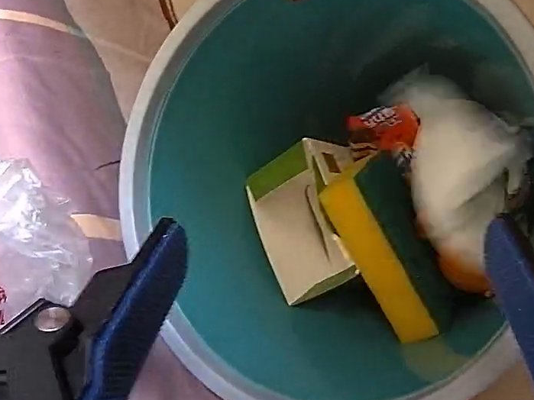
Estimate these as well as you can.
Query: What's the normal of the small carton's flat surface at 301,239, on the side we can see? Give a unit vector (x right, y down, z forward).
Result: (-0.55, 0.14, -0.83)
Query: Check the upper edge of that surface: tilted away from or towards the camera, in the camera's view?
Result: Towards
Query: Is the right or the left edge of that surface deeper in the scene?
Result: Left
